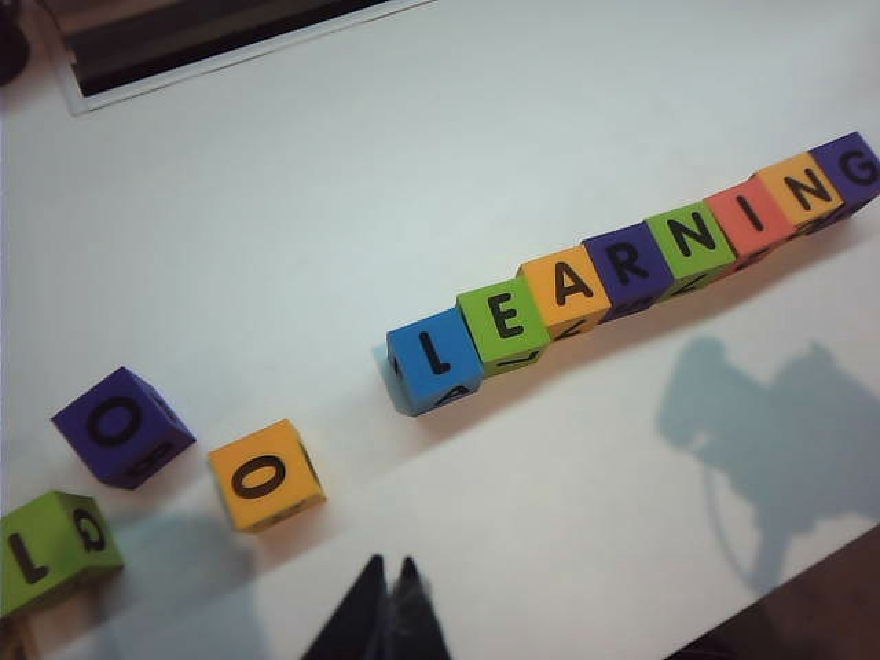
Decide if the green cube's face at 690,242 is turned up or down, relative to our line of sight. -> Up
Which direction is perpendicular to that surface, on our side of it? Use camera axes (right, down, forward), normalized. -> (0.05, -0.33, -0.94)
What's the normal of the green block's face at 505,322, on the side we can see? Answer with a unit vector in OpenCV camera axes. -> (0.06, -0.32, -0.94)
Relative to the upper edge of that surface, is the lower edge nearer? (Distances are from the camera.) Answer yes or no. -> Yes
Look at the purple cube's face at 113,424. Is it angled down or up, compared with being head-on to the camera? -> Up
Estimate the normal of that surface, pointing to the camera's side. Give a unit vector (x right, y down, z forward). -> (0.07, -0.32, -0.95)
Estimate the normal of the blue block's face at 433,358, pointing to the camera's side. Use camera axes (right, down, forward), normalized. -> (0.05, -0.32, -0.94)
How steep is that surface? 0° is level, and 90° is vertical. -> 0°
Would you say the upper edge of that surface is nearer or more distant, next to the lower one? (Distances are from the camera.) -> More distant
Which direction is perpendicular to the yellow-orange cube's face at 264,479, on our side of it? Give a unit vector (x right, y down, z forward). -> (0.05, -0.33, -0.94)
